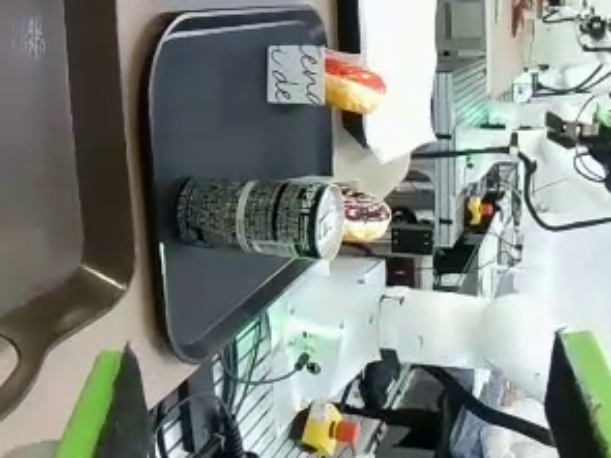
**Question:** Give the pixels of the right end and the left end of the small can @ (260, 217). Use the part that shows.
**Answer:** (345, 221) and (176, 211)

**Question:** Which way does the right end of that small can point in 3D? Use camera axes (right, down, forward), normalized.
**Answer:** (0.91, 0.06, -0.40)

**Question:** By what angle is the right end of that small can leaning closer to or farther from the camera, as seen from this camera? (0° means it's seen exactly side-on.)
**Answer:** Closer by 28°

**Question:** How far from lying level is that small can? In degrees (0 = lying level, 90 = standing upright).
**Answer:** 87°

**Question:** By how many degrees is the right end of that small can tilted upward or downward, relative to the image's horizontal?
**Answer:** Down by 3°

